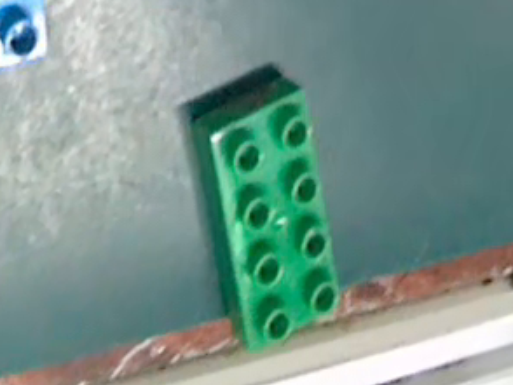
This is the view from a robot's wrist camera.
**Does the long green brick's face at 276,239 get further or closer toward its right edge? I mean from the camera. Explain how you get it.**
Normal (right, down, forward): x=0.53, y=0.43, z=-0.73
Result: Further

